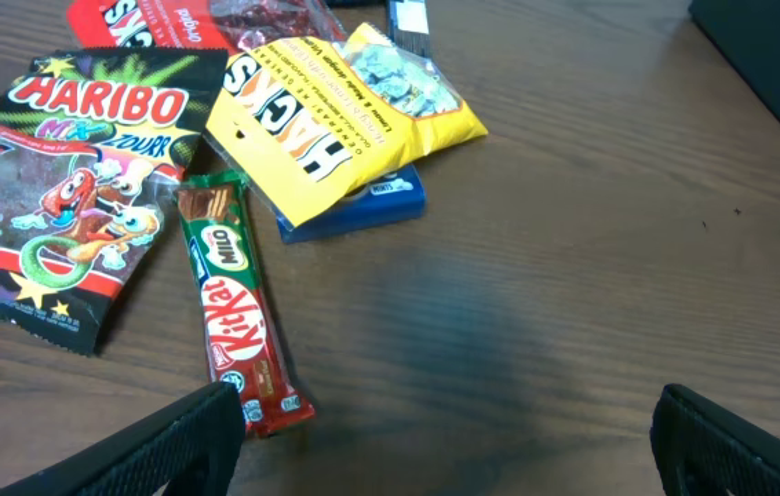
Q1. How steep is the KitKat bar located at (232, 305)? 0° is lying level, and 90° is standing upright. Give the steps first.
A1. Ends: upper (198, 176); lower (268, 435)
Axis, lower to upper (right, down, forward): x=-0.38, y=-0.79, z=0.48
Up: x=0.10, y=-0.56, z=-0.82
Result: 1 degree

